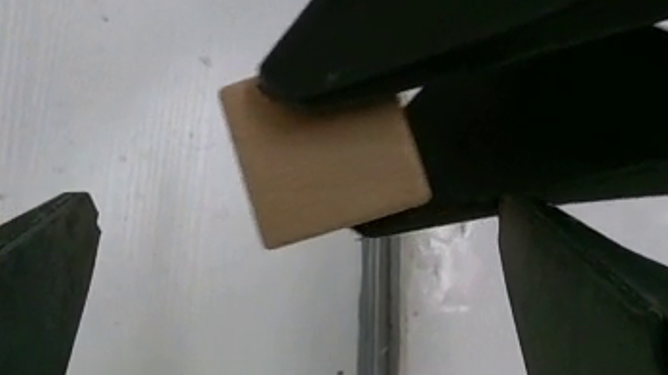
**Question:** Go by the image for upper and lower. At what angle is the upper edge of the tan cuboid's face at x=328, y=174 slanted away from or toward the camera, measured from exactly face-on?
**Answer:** 0°

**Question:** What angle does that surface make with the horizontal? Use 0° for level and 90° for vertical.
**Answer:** 44°

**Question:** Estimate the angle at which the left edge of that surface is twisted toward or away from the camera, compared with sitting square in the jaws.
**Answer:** away by 6°

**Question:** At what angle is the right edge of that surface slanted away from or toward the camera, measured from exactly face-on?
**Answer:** toward by 6°

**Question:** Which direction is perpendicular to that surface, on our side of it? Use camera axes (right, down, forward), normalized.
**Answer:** [-0.09, 0.02, -1.00]

